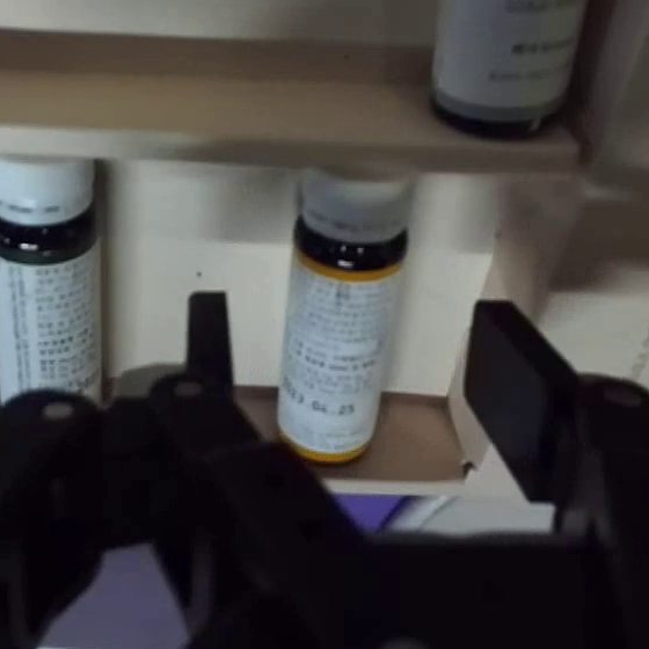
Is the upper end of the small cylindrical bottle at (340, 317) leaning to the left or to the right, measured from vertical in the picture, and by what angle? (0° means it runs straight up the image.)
7° right
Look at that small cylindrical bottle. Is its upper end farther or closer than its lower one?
closer
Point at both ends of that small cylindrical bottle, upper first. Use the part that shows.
(358, 175) and (321, 461)
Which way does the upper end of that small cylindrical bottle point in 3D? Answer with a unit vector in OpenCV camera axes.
[0.10, -0.78, -0.62]
